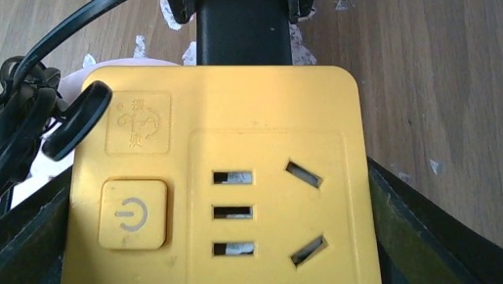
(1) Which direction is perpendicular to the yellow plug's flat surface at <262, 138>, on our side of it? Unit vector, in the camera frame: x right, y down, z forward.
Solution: [0.10, -0.10, -0.99]
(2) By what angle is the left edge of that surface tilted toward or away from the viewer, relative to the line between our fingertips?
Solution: 2° toward the viewer
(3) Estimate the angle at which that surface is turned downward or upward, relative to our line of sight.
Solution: 6° upward
